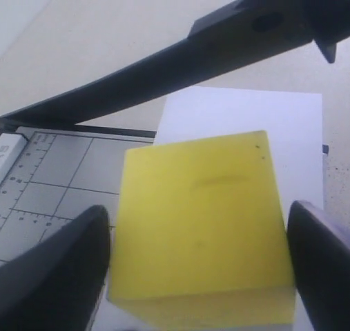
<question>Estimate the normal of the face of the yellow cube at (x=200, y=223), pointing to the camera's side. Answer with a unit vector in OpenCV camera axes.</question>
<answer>[-0.22, -0.61, -0.77]</answer>
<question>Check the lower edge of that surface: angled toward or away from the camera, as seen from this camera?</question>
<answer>Toward</answer>
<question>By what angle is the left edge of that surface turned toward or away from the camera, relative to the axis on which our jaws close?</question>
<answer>10° away</answer>
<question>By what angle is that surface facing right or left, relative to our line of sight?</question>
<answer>10° left</answer>
